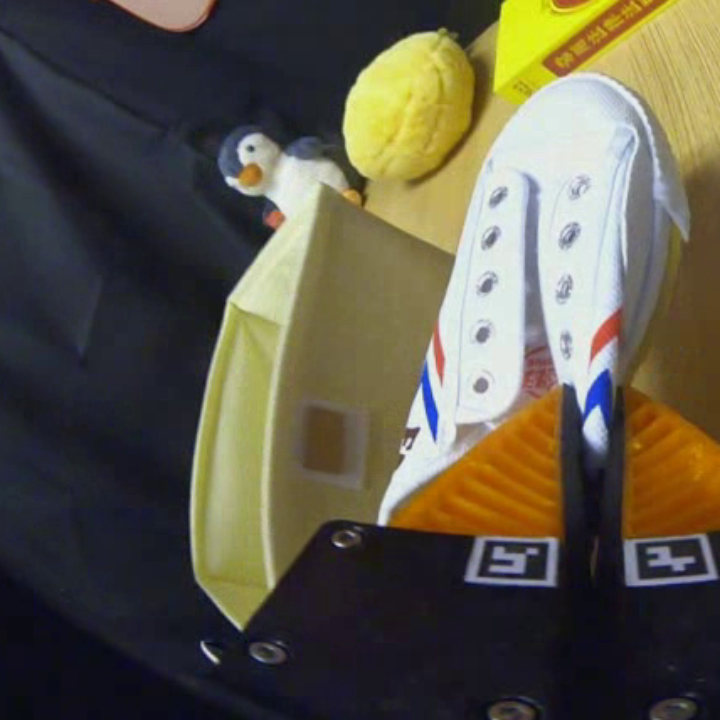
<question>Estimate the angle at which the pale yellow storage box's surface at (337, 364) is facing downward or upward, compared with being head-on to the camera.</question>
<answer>Upward by 15 degrees</answer>
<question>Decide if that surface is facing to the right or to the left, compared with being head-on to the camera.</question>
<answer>To the right</answer>
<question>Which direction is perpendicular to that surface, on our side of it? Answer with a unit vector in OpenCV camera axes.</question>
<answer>(0.41, -0.25, -0.87)</answer>
